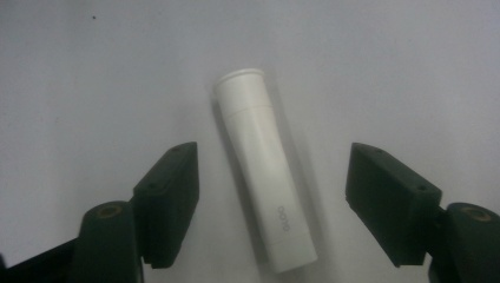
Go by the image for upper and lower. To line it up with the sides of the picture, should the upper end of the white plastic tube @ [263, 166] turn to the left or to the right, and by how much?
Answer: turn it 18° right
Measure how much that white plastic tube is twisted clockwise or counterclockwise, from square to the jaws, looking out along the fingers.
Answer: 19° CCW
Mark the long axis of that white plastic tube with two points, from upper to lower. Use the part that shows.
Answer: [233, 72] and [295, 267]
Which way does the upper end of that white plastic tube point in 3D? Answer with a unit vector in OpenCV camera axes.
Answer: x=-0.30, y=-0.94, z=0.15
